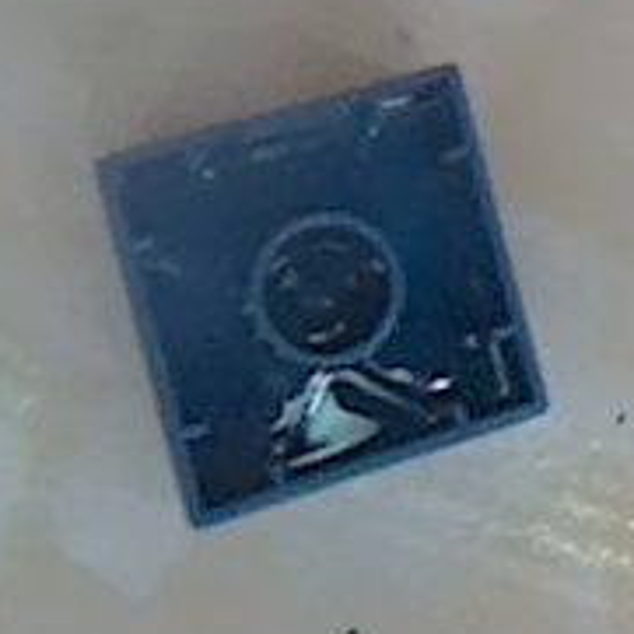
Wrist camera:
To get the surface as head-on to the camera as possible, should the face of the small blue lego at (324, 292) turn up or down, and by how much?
Turn it 4 degrees down
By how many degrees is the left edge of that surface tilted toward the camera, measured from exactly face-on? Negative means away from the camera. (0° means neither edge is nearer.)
2
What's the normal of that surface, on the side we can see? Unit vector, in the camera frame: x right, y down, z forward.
(0.04, -0.06, -1.00)
